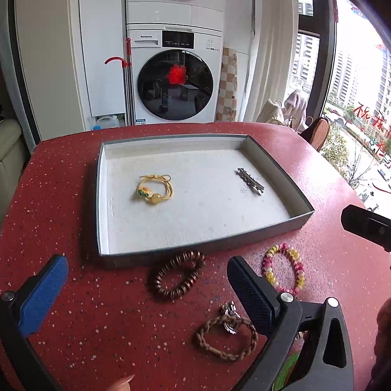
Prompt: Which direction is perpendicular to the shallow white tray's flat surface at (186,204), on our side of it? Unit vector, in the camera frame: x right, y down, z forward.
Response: (0.15, -0.70, -0.69)

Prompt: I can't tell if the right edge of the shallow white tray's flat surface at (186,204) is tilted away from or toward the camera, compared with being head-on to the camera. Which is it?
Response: away

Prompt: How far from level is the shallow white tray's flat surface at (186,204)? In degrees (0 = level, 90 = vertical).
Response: 0 deg

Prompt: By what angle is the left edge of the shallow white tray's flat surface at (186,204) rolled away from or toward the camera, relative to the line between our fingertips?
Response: away by 3 deg

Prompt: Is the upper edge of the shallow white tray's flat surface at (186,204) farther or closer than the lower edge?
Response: farther

